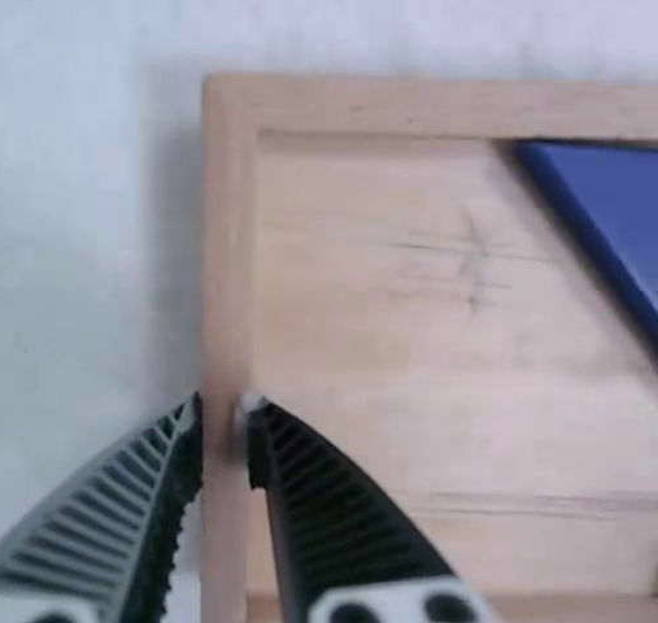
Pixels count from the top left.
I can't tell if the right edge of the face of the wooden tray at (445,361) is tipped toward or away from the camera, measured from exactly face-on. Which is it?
Away
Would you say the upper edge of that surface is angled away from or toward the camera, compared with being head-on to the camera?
Toward
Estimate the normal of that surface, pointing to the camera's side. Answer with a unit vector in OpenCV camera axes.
(0.16, 0.23, -0.96)
